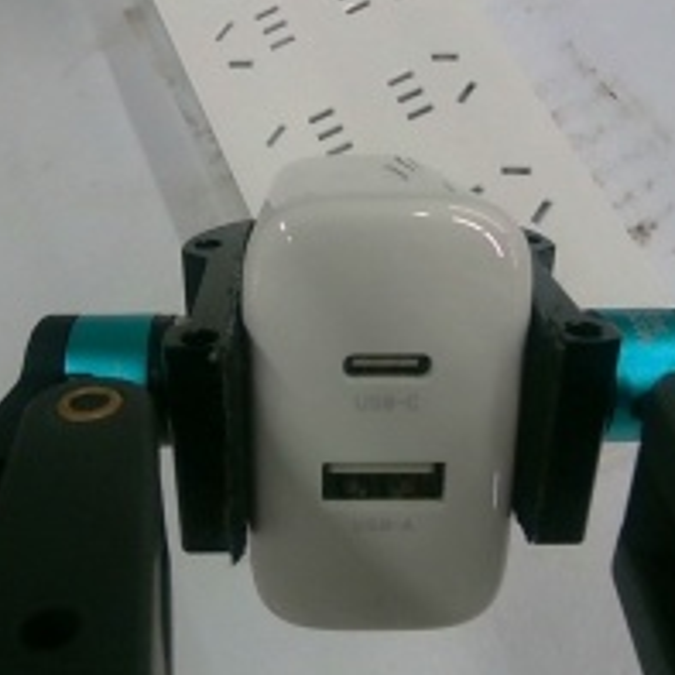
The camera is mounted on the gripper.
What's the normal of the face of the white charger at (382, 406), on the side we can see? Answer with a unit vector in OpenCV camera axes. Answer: x=0.03, y=0.29, z=-0.96
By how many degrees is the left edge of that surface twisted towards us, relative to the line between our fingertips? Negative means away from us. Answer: -1
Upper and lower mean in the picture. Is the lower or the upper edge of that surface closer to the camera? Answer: Upper
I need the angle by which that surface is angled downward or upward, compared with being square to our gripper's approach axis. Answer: Up by 1 degree
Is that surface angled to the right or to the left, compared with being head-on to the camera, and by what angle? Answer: Right by 5 degrees
